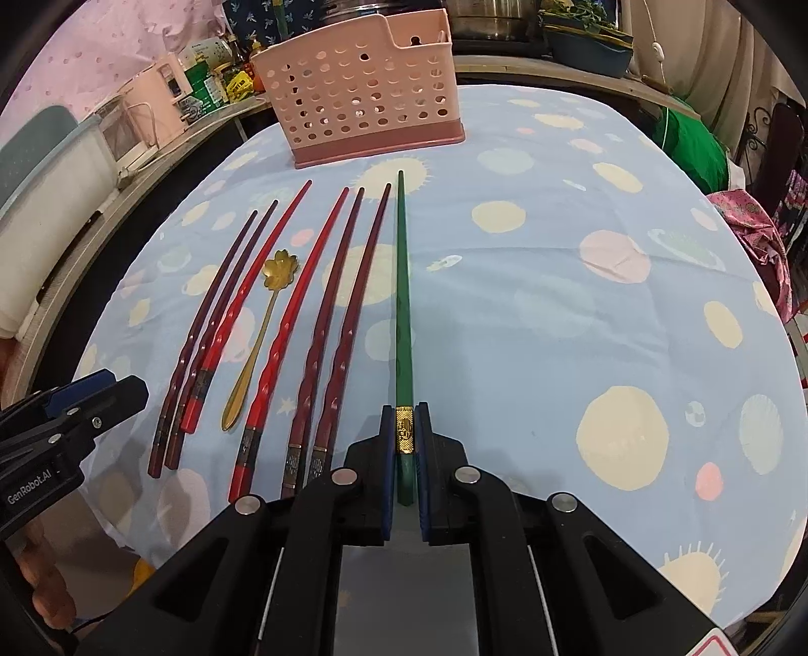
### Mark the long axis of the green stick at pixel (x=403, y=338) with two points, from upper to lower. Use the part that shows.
(x=400, y=170) and (x=406, y=505)

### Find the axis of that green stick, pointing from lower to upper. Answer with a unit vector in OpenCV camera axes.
x=-0.02, y=-0.80, z=0.60

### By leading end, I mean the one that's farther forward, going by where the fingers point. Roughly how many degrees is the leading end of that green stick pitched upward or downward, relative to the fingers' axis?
Upward by 40°.

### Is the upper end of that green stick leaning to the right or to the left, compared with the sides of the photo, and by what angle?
To the left by 1°.

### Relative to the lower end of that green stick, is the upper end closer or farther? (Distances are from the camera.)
Farther.

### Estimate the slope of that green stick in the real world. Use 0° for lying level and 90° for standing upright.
3°.

